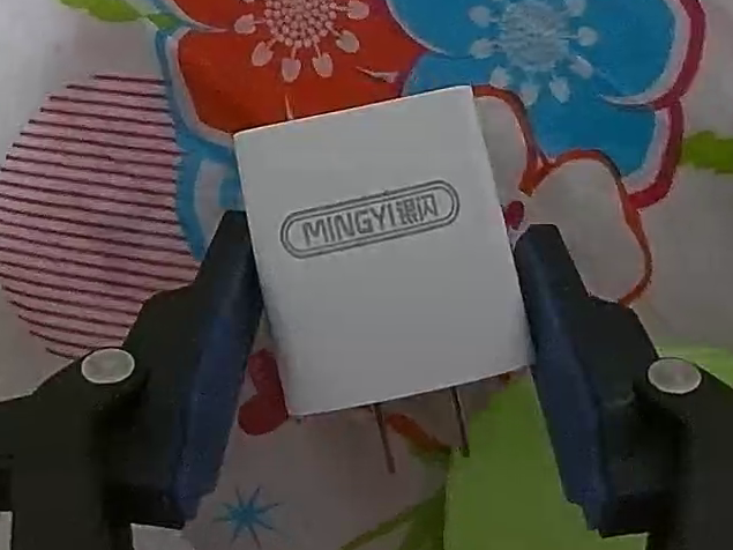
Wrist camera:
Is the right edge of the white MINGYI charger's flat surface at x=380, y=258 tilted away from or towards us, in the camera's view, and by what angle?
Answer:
0 deg.
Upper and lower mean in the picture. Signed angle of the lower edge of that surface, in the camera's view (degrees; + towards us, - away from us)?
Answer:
-3
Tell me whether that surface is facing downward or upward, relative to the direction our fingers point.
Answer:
Upward.
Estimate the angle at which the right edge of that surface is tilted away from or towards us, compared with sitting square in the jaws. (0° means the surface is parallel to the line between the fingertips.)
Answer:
1 deg towards us.
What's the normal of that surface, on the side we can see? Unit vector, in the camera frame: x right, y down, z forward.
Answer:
x=-0.03, y=0.08, z=-1.00
